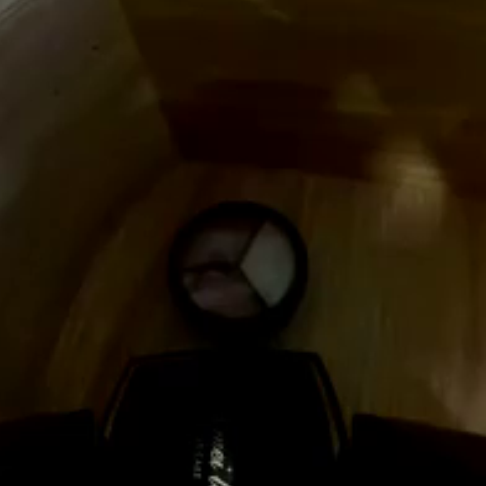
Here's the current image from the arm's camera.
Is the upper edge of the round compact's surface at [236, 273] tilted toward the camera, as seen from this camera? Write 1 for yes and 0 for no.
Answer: 0
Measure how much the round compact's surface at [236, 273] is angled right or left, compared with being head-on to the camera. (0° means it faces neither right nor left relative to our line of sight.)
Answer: Left by 4 degrees.
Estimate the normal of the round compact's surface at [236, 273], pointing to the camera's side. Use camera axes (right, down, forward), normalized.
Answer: x=-0.06, y=-0.40, z=-0.92
